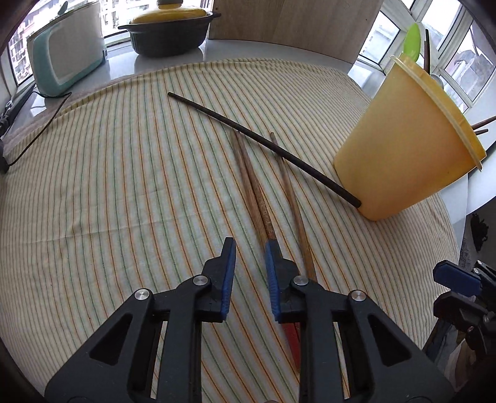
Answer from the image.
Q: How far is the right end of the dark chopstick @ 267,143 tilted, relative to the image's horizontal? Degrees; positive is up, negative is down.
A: -30
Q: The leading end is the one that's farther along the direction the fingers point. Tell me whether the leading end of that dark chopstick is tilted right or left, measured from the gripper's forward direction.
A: Left.
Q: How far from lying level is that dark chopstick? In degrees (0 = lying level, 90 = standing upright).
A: 2 deg.
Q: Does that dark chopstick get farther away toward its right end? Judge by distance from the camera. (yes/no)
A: No.
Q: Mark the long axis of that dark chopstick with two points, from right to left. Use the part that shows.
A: 360,206 and 167,93
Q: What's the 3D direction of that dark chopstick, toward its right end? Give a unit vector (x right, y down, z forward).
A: [0.83, 0.54, -0.11]
